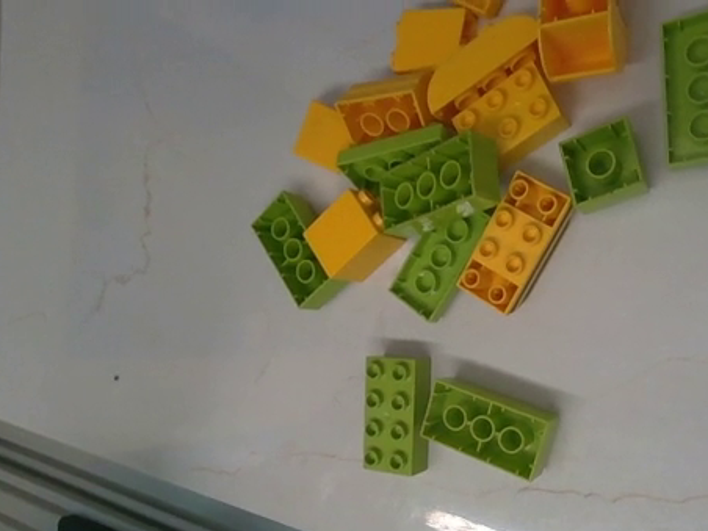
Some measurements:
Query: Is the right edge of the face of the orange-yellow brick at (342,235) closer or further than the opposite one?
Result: closer
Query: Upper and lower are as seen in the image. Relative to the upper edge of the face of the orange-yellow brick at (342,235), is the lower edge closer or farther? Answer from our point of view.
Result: closer
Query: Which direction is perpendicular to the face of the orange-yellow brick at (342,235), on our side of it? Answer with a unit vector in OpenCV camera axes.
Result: (-0.56, -0.09, -0.82)
